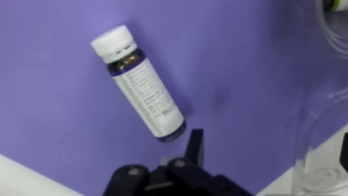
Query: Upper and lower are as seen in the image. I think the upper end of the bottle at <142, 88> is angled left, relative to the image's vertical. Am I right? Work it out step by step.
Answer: Ends: upper <105, 32>; lower <175, 138>
Result: Yes.
